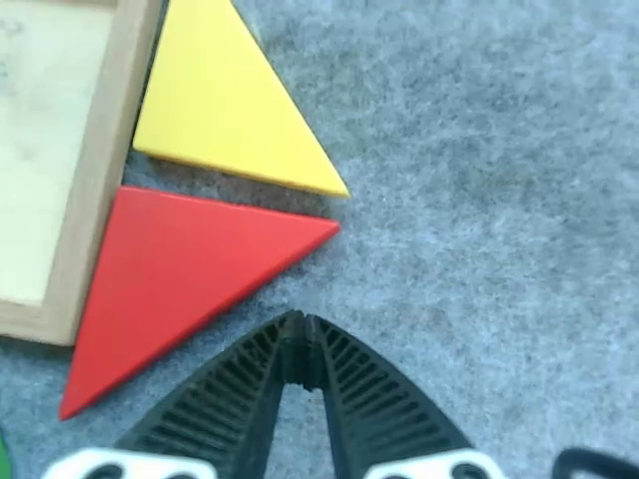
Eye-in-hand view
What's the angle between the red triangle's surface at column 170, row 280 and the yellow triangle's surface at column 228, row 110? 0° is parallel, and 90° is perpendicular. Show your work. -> Normal (right, down, forward): [-0.04, -0.14, -0.99]
Other normal: [-0.09, -0.12, -0.99]
Result: 3 degrees
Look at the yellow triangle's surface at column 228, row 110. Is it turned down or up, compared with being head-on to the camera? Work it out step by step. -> Normal (right, down, forward): [-0.09, -0.12, -0.99]
Result: Up
